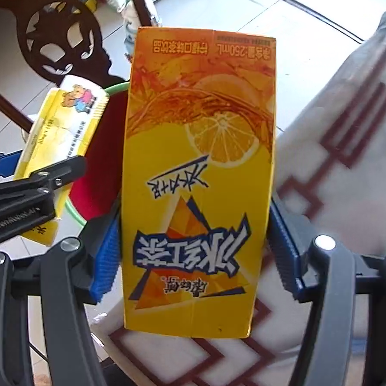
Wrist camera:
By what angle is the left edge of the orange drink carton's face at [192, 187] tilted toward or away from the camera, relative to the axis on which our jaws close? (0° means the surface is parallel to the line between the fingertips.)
Away by 2°.
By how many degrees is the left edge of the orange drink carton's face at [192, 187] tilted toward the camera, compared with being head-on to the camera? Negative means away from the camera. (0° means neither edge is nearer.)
-3
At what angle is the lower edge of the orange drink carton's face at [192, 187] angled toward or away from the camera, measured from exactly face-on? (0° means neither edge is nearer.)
Away by 10°.
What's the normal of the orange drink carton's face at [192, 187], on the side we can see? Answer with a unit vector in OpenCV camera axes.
x=-0.05, y=0.20, z=-0.98
